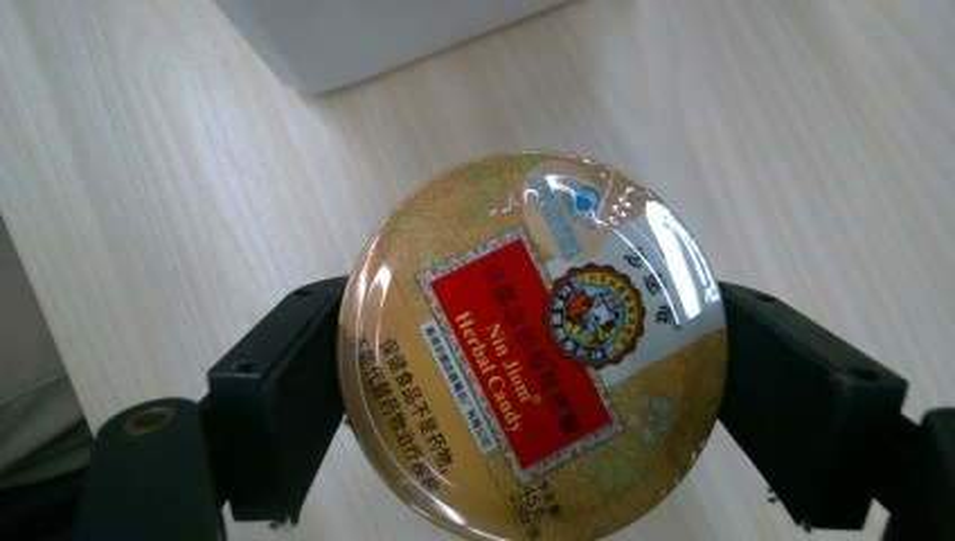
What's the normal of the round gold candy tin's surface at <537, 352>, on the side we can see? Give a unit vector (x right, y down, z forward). [0.03, -0.04, -1.00]
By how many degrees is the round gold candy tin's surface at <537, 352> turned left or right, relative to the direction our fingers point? right by 1 deg
